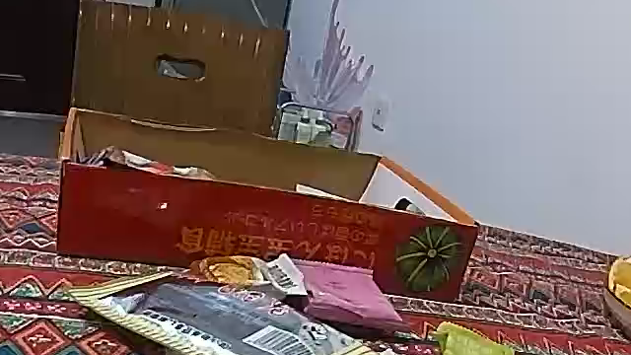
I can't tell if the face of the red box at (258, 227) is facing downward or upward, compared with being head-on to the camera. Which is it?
Downward

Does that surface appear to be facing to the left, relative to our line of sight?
No

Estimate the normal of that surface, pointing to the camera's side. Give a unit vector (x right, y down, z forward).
x=0.26, y=0.30, z=-0.92

